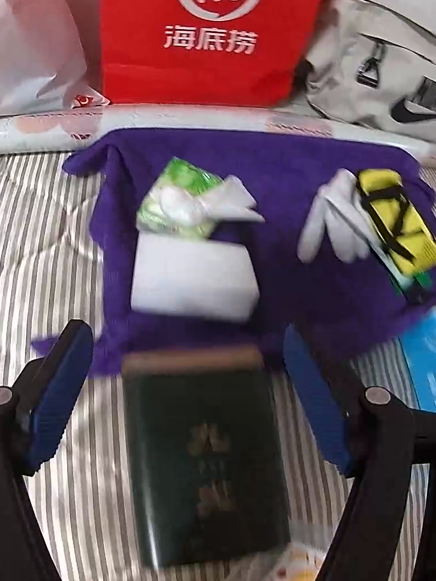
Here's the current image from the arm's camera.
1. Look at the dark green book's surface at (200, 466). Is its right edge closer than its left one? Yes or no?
no
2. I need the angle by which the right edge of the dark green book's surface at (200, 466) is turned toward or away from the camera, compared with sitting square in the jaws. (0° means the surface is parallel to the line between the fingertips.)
7 degrees away
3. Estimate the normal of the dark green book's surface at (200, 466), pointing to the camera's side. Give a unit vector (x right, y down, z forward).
(0.21, -0.43, -0.88)
